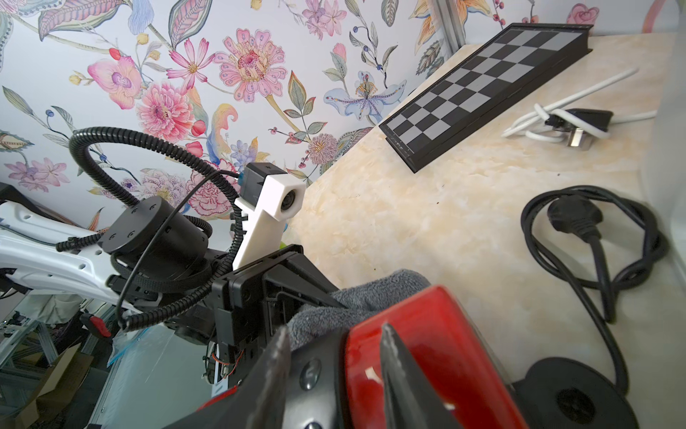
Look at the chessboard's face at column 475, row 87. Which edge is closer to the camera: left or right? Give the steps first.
Normal (right, down, forward): x=-0.55, y=-0.58, z=-0.60
Result: right
